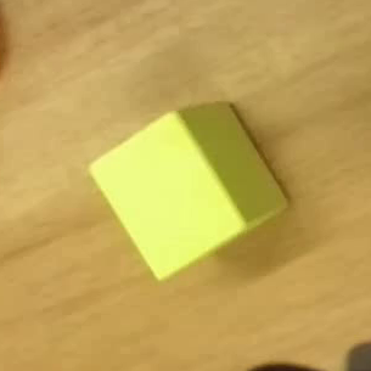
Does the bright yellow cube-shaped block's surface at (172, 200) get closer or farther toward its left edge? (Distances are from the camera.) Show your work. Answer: Normal (right, down, forward): x=-0.34, y=0.11, z=-0.93
Result: Farther
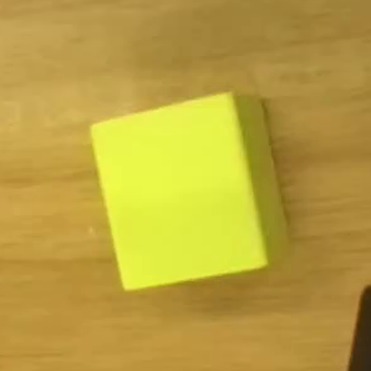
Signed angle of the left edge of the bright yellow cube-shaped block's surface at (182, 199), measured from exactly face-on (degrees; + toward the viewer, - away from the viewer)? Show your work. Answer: Normal (right, down, forward): x=-0.06, y=0.05, z=-1.00
Result: -3
